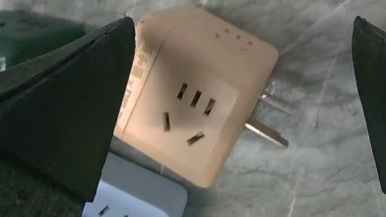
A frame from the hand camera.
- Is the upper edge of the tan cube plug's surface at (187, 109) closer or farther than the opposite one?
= closer
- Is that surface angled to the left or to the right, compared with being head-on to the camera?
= left
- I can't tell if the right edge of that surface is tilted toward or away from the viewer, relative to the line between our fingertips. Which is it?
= toward
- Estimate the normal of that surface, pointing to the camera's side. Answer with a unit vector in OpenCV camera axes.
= (-0.32, 0.33, -0.89)
